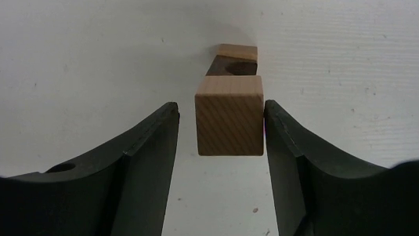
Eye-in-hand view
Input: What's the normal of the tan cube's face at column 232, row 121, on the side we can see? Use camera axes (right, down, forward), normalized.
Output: [-0.10, 0.40, -0.91]
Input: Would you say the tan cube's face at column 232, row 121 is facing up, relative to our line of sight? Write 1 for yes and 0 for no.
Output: 0
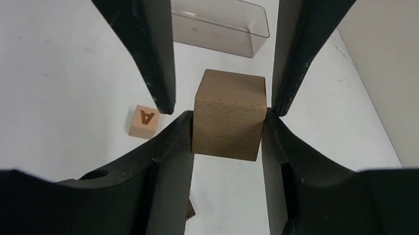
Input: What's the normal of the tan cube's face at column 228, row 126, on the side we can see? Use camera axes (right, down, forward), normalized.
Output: [-0.13, 0.53, -0.84]
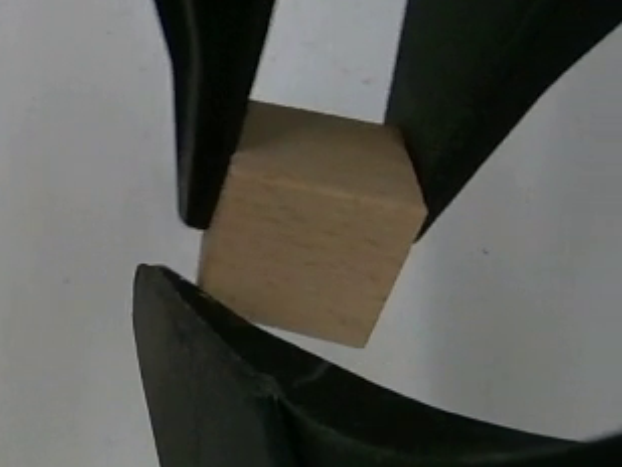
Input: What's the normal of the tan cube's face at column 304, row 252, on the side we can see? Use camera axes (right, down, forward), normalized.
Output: [0.05, 0.52, -0.85]
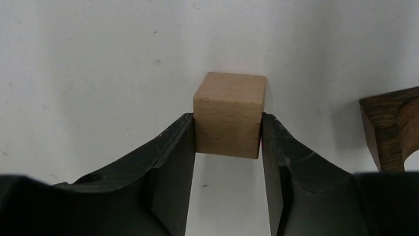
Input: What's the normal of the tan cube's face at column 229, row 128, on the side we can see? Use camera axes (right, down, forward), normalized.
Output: [-0.24, 0.52, -0.82]
